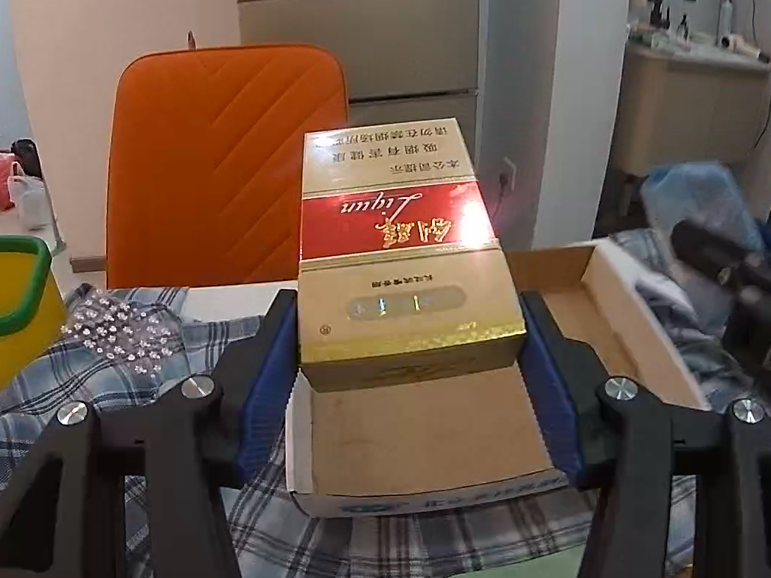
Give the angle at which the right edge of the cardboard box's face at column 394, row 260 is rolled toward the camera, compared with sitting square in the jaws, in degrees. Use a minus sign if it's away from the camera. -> 4
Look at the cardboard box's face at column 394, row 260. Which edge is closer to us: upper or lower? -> lower
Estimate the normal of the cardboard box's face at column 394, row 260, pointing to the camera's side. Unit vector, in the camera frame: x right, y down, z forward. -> (-0.10, -0.49, -0.87)
